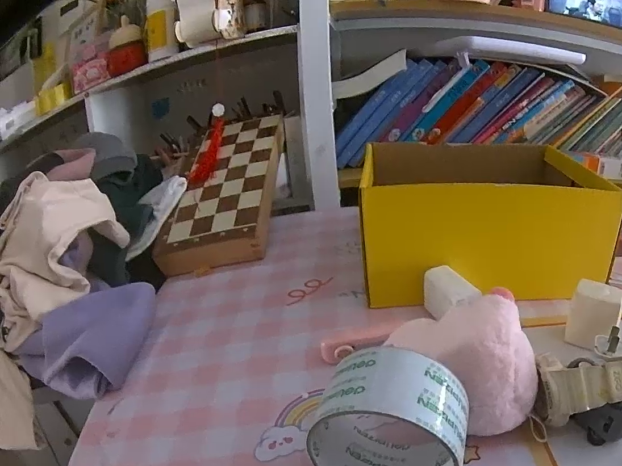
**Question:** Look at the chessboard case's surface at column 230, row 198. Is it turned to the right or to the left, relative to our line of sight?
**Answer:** left

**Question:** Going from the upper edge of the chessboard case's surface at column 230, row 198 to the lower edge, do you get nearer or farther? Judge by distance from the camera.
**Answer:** nearer

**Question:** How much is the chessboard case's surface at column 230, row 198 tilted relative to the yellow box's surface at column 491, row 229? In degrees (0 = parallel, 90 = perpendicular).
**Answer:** 64 deg

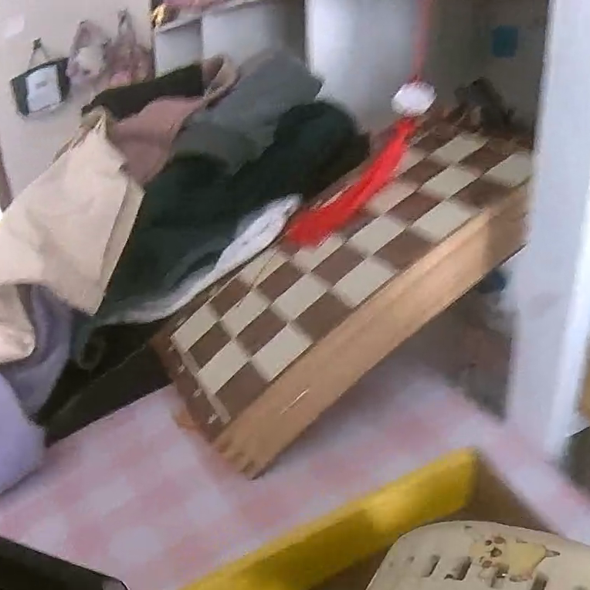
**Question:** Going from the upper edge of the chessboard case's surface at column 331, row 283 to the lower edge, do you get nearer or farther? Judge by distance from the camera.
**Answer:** nearer

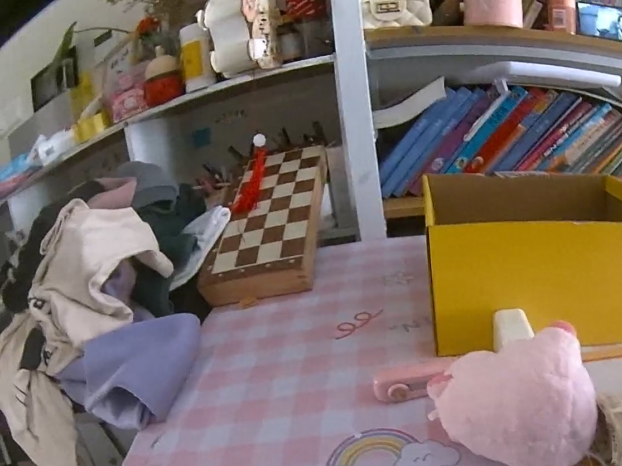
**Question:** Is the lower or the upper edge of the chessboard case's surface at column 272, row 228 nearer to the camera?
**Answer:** lower

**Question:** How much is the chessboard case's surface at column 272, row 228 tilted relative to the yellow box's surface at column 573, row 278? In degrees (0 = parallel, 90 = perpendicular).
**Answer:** 65 deg

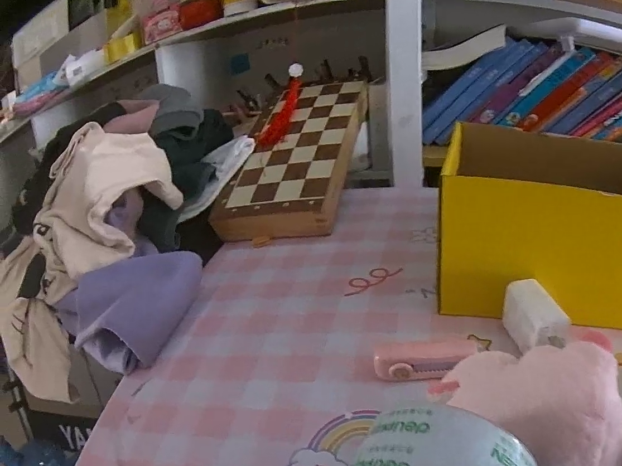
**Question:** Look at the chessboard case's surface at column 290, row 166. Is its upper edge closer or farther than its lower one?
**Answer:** farther

